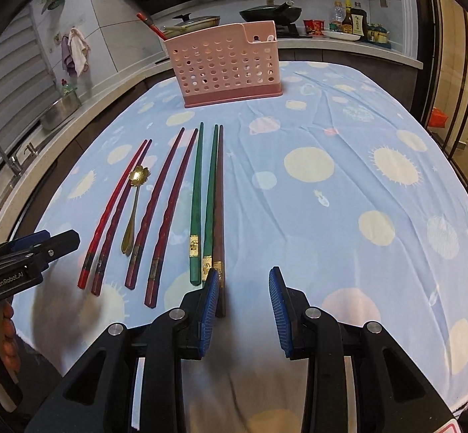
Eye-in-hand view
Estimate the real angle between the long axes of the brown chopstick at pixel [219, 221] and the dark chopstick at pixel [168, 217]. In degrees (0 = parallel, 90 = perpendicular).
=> 5 degrees
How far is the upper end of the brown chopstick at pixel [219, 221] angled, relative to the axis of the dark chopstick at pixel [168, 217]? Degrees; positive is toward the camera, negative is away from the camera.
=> -2
